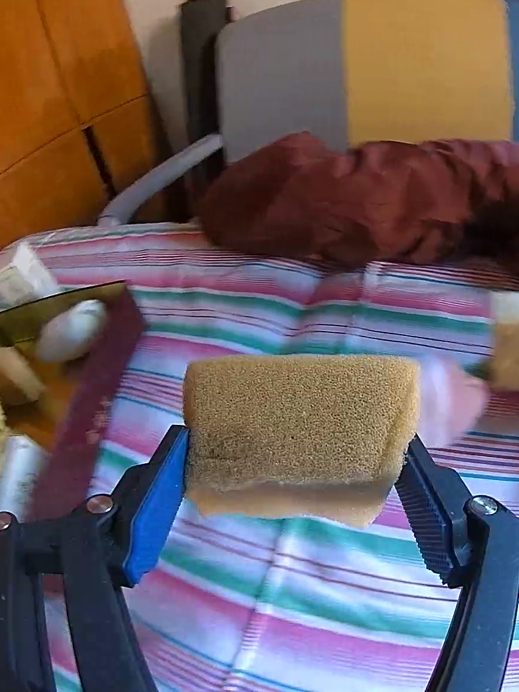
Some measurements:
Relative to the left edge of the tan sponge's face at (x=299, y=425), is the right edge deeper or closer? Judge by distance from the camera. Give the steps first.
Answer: Normal (right, down, forward): x=-0.28, y=-0.50, z=-0.82
Result: closer
